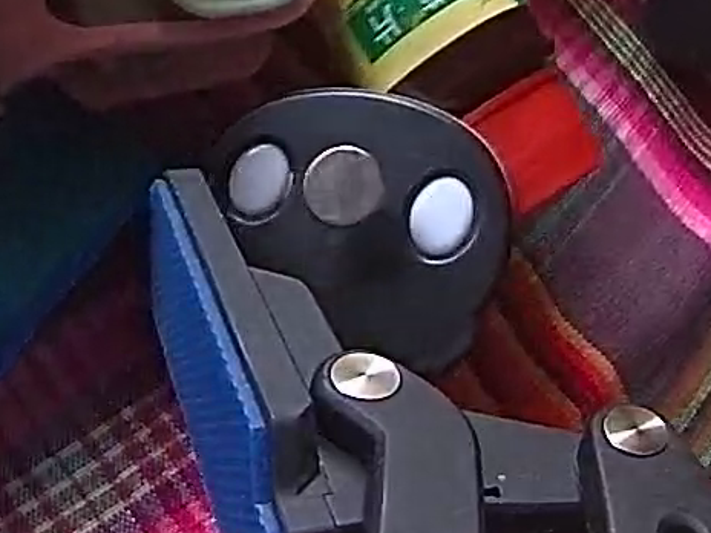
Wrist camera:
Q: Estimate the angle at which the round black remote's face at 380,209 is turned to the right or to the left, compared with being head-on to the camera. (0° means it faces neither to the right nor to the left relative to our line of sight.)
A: Right by 10°.
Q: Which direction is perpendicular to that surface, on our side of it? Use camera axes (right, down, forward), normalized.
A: x=0.15, y=0.01, z=-0.99
